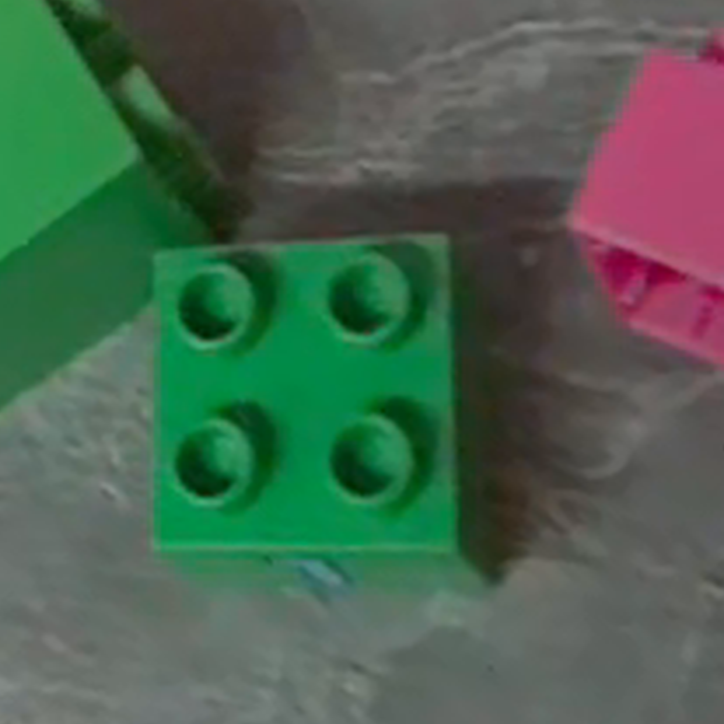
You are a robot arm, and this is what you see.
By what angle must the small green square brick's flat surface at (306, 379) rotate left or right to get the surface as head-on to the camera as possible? Turn it right by 13°.
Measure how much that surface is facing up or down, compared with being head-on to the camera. Up by 14°.
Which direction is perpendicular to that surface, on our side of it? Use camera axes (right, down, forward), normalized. (-0.21, -0.25, -0.95)
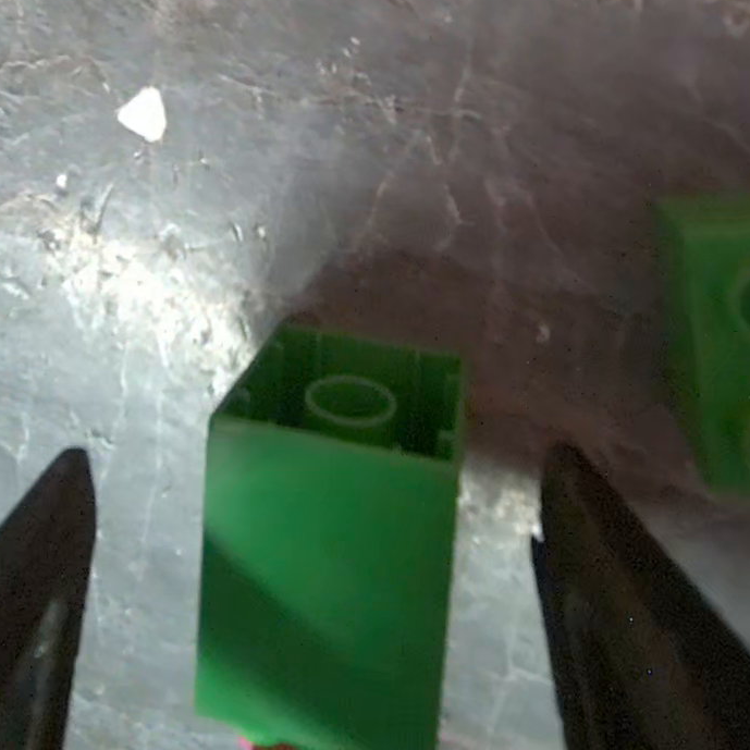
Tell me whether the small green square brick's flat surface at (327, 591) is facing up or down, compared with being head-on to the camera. Down.
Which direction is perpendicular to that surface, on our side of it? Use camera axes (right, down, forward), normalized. (-0.16, 0.40, -0.90)
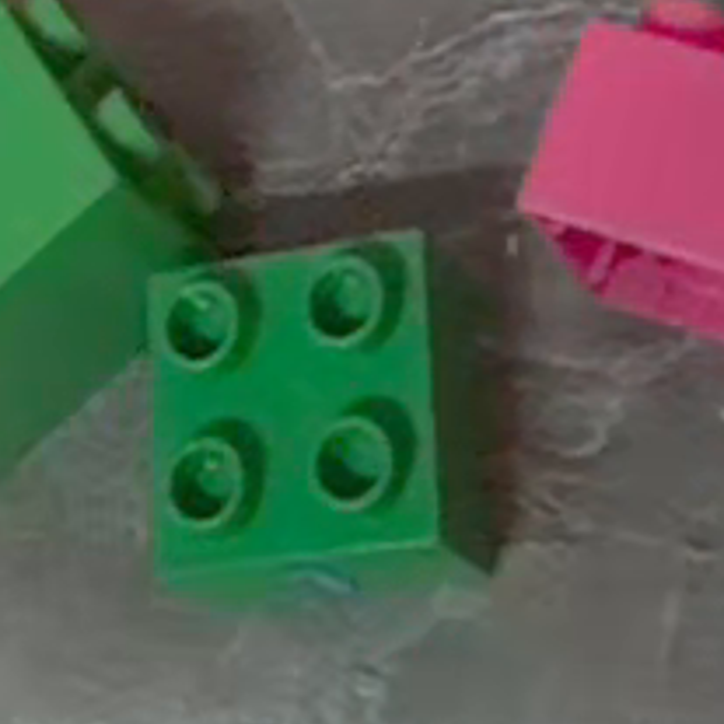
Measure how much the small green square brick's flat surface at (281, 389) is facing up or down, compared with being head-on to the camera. Up by 15°.
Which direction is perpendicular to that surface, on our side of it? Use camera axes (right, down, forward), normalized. (-0.32, -0.25, -0.91)
